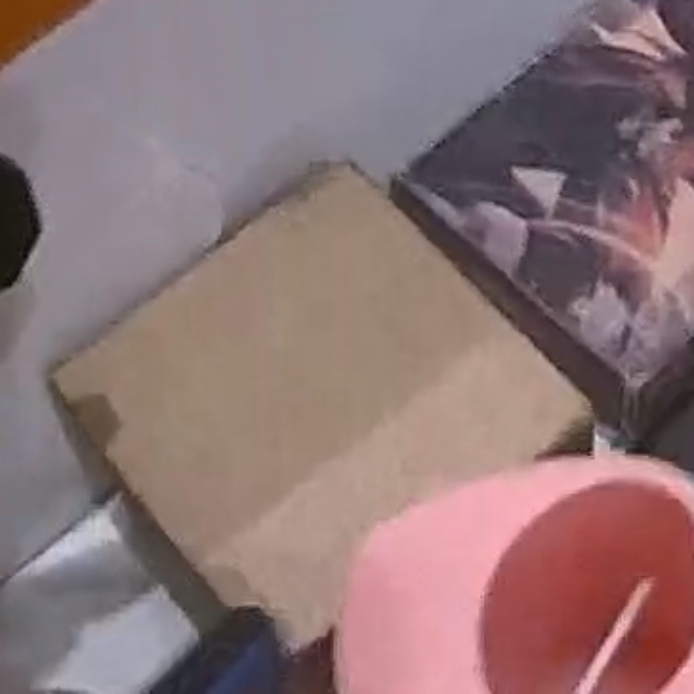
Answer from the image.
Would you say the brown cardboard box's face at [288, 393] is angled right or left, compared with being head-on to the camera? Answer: Left
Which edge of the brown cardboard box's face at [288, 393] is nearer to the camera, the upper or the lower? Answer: Lower
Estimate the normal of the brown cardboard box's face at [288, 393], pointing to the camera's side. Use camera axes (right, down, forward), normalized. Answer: (-0.14, -0.44, -0.89)
